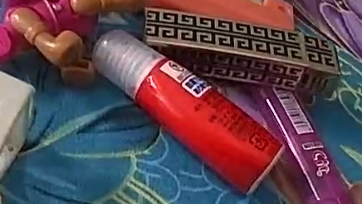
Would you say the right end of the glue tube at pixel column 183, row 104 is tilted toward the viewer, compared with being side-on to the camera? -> yes
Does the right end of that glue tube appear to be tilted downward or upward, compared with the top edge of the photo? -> downward
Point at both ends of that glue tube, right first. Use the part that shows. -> column 266, row 175 and column 97, row 39
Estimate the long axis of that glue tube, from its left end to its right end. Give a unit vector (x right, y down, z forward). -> x=0.76, y=0.59, z=-0.26
